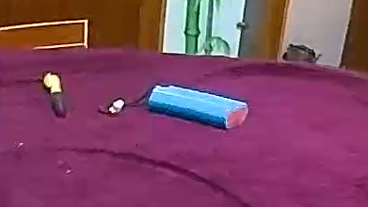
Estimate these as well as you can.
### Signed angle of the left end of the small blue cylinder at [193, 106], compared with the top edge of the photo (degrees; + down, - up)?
-13

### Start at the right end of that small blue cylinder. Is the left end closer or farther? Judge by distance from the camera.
farther

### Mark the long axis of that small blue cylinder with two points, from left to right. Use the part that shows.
[141, 95] and [245, 119]

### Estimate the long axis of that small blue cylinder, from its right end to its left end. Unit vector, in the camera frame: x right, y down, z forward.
x=-0.87, y=-0.21, z=0.45

